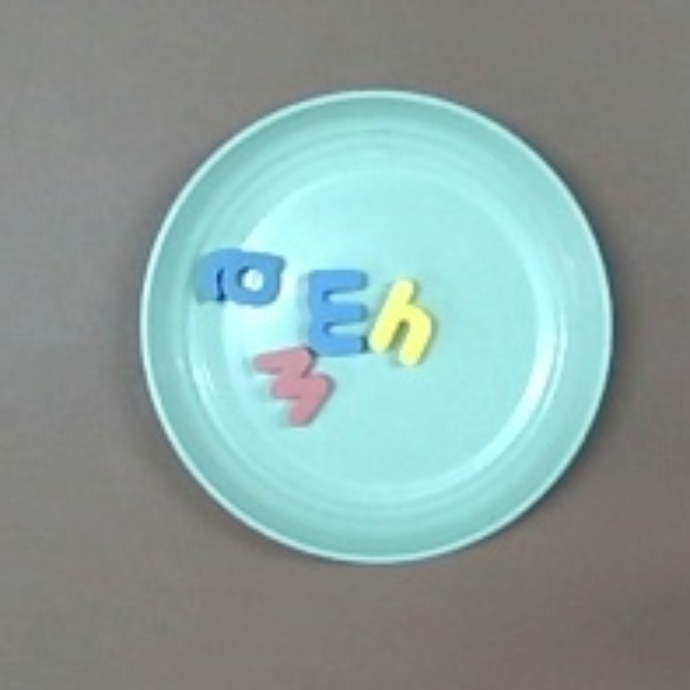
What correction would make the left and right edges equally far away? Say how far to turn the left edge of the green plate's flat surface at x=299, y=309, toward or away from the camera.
turn it 5 degrees toward the camera
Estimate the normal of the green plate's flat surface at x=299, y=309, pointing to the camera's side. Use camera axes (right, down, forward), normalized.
x=-0.05, y=0.01, z=-1.00
